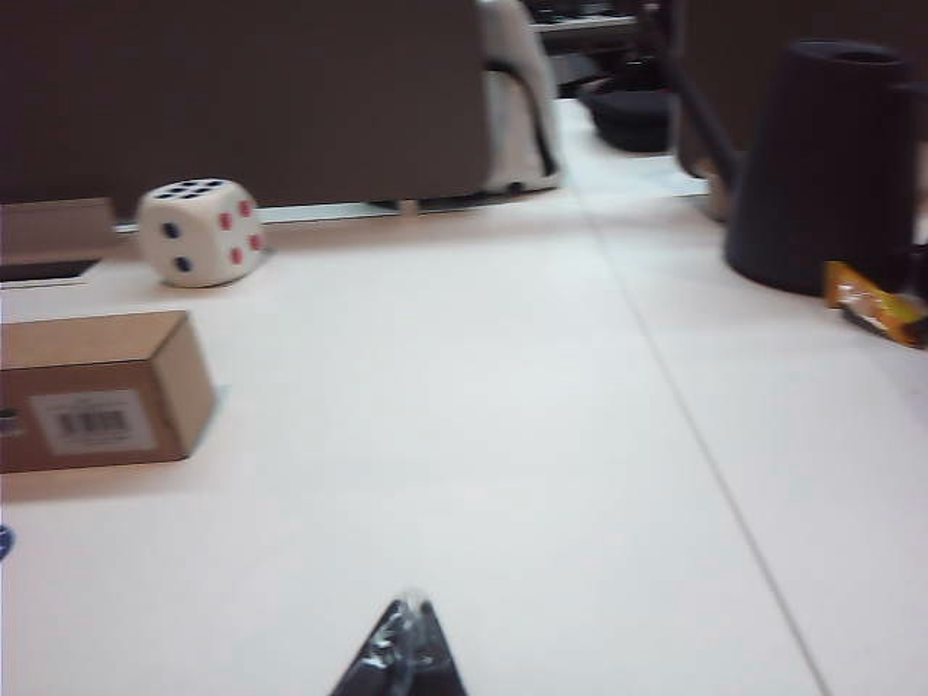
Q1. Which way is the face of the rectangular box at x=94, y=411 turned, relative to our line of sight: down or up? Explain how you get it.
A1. Normal (right, down, forward): x=0.02, y=0.45, z=-0.89
Result: down

